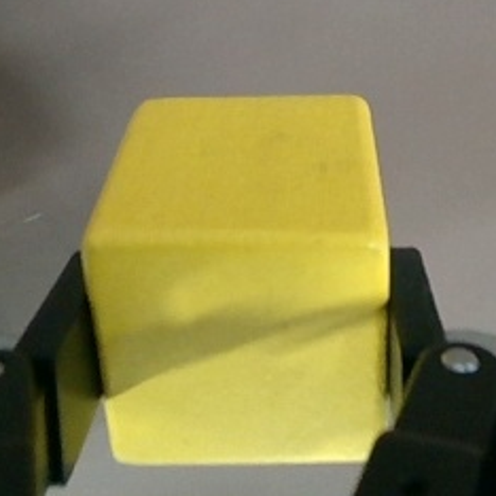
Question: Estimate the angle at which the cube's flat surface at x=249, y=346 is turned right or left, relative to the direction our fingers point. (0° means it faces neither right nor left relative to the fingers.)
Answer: 4 deg left

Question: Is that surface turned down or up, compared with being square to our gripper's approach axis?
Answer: Down

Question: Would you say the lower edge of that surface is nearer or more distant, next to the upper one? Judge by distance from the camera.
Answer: More distant

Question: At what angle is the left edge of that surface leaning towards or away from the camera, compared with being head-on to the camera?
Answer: 8 deg away from the camera

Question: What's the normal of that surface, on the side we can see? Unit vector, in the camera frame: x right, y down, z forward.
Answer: x=-0.10, y=0.57, z=-0.82

